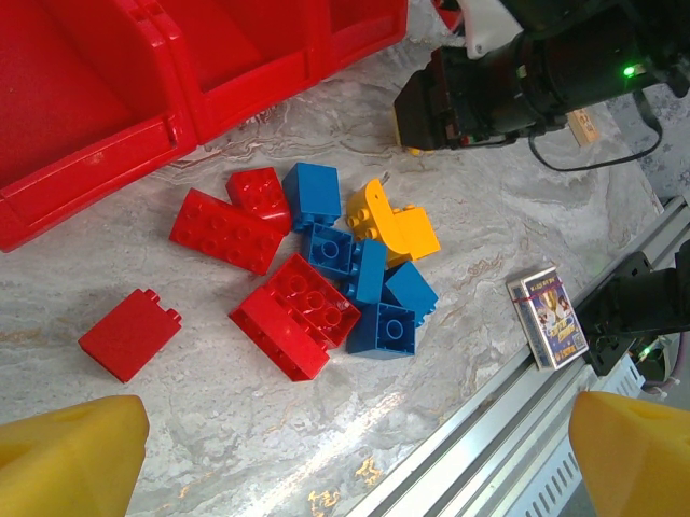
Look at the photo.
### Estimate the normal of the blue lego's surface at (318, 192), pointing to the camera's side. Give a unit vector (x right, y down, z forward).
x=0.46, y=-0.28, z=-0.84

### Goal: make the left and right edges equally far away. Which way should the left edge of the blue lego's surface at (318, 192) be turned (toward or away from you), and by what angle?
Turn it away from me by 27 degrees

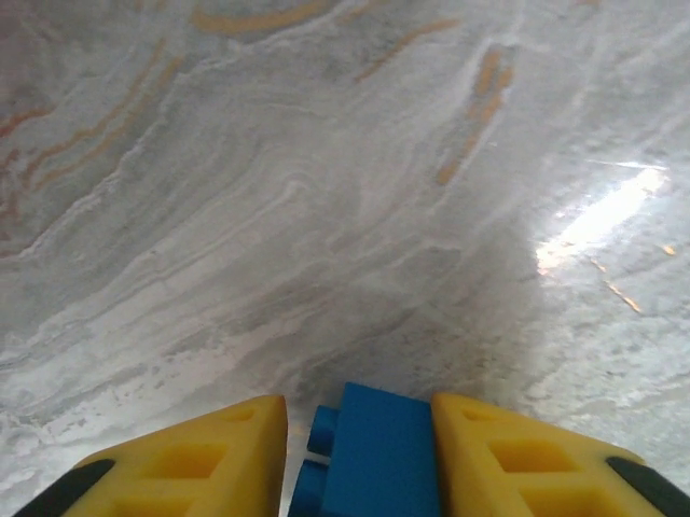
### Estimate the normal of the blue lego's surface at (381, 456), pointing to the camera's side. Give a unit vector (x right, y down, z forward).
x=0.15, y=-0.88, z=-0.45

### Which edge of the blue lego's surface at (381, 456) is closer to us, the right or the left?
Left

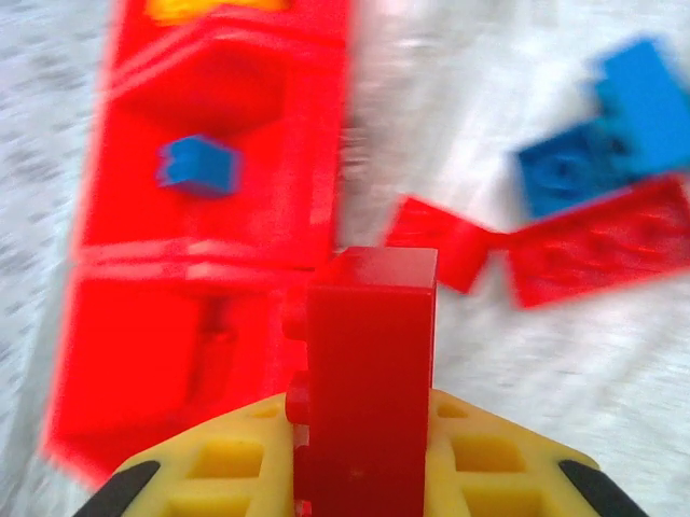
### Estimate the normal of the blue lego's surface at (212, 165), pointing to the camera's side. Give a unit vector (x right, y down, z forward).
x=0.77, y=0.01, z=-0.64

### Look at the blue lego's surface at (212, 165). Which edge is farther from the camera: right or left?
Right

